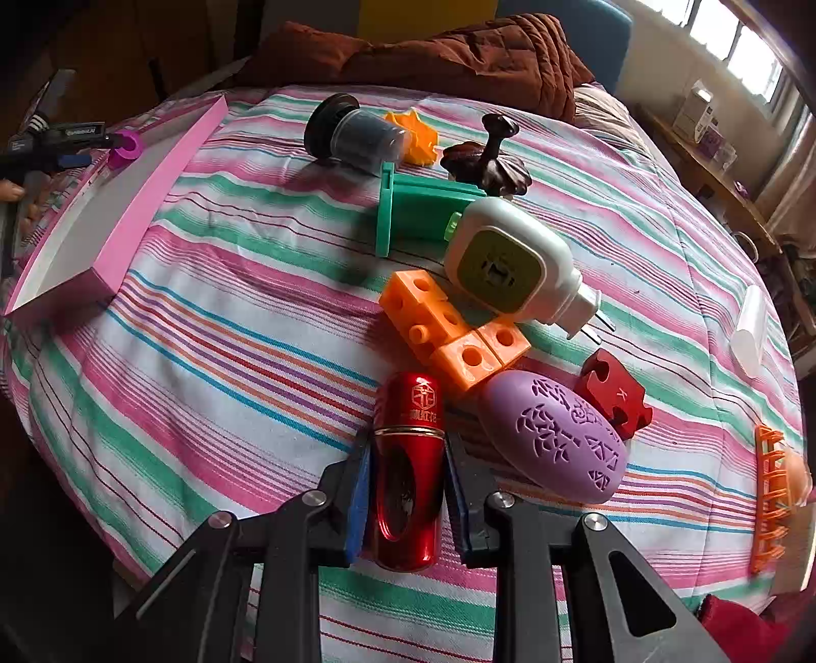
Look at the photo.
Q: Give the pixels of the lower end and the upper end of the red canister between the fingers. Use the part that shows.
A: (402, 571) and (411, 372)
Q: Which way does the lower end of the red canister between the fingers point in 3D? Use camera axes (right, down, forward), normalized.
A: [-0.04, 0.89, -0.46]
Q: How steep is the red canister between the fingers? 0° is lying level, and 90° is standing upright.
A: 2 deg
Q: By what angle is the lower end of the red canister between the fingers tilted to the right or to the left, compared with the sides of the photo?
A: 3 deg to the left
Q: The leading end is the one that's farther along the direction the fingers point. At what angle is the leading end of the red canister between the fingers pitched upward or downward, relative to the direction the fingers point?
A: 52 deg upward
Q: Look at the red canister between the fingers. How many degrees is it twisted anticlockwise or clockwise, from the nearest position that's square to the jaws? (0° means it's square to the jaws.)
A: 3 deg clockwise
